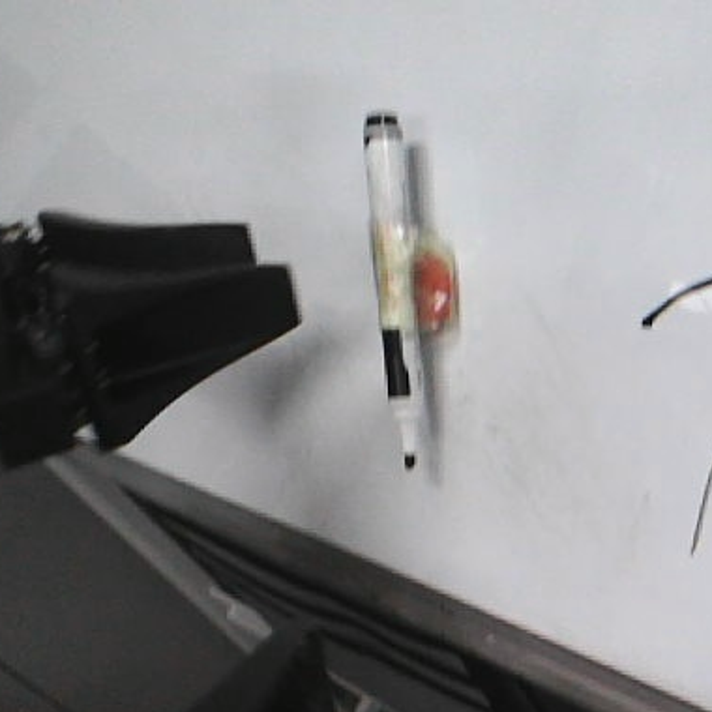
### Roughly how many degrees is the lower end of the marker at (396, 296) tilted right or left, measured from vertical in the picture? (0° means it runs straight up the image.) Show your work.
Ends: lower (412, 467); upper (380, 113)
Result: 5 degrees right

